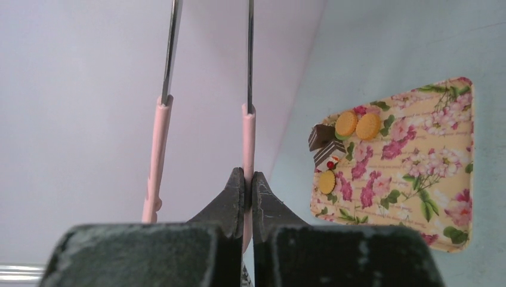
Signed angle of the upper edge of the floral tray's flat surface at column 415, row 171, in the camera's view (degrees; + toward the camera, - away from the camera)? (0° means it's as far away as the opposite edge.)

-11

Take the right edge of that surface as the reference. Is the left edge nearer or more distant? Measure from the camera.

more distant

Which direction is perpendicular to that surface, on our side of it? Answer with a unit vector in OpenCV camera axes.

(-0.91, -0.22, -0.36)

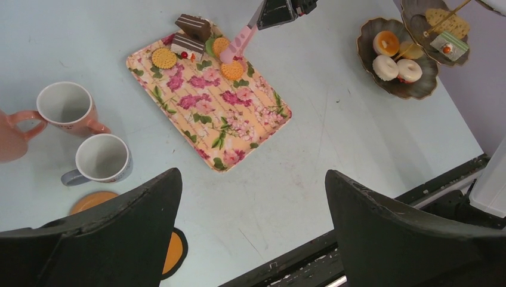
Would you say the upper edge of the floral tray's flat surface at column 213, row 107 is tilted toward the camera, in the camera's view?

nope

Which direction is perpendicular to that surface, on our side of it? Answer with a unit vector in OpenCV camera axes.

(0.24, -0.30, -0.92)

